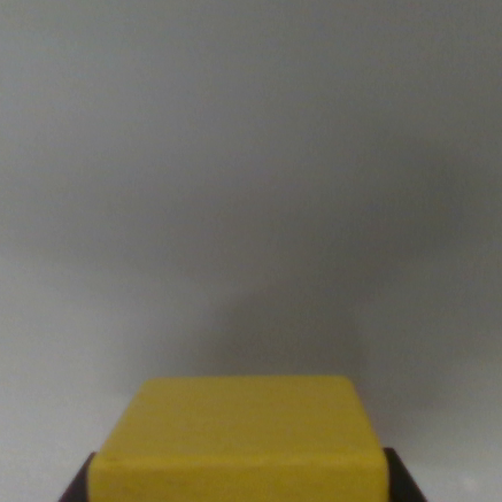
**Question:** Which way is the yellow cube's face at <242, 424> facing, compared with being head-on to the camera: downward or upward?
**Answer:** upward

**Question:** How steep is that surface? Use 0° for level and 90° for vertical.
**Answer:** 89 degrees

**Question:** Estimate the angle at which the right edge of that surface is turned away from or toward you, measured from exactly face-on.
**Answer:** toward me by 2 degrees

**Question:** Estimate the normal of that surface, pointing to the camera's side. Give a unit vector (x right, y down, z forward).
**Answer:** (-0.01, -0.99, -0.12)

